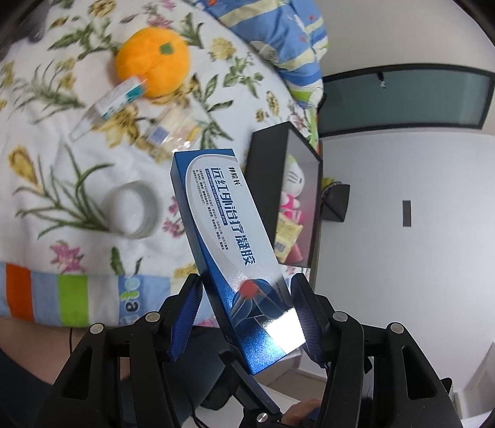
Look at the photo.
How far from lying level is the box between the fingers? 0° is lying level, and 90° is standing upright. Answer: 23°
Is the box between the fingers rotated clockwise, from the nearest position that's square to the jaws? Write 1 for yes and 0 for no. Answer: 0
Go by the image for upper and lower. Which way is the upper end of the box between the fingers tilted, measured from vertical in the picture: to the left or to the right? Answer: Left
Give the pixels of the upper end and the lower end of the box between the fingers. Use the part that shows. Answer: [199, 144] and [276, 366]
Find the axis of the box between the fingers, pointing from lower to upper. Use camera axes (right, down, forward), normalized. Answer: [-0.33, -0.91, 0.25]
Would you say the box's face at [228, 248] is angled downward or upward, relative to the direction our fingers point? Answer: Up
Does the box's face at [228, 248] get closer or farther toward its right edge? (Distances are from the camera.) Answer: Farther
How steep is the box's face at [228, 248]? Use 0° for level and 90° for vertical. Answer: 34°
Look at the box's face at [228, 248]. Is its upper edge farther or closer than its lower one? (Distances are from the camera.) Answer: Farther
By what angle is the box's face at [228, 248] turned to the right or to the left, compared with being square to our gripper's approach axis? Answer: Right by 23°
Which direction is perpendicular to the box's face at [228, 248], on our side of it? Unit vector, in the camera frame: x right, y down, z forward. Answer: [0.33, -0.37, -0.87]
